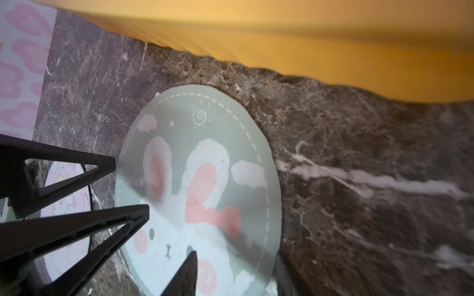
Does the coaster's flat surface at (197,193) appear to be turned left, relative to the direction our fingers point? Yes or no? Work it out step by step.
Normal (right, down, forward): (-0.46, -0.06, -0.89)
Fingers: (0.00, -0.44, 0.90)
Result: Yes.

